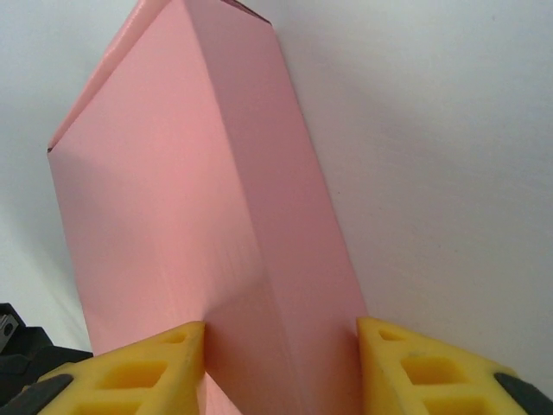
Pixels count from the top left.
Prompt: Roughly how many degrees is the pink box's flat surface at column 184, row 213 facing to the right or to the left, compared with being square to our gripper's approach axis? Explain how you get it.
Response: Normal (right, down, forward): (-0.63, 0.11, -0.77)
Fingers: (0.01, -0.44, 0.90)
Result: 40 deg to the left.

